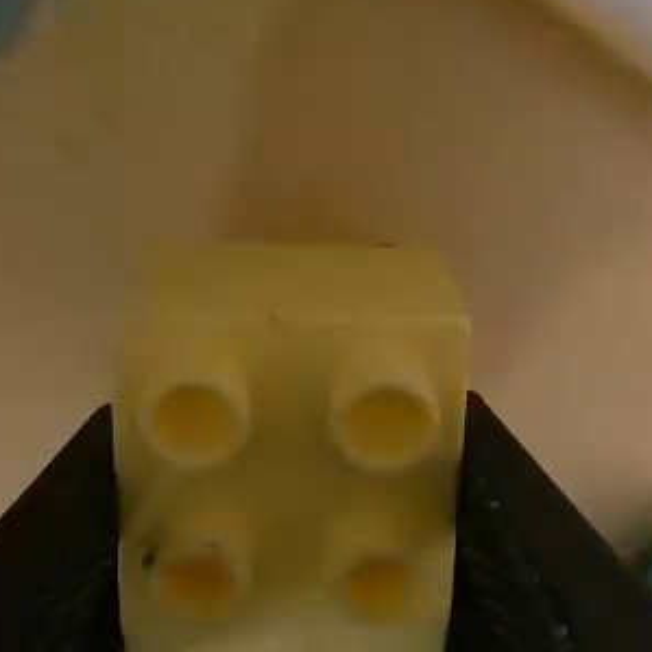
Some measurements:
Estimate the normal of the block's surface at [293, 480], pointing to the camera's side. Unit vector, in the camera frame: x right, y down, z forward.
x=0.08, y=0.31, z=-0.95
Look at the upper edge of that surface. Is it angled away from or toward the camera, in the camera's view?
Toward the camera.
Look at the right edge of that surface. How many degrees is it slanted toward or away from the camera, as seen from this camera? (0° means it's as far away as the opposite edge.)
3° away from the camera.
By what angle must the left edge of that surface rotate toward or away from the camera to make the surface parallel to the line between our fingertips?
Turn it 2° away from the camera.
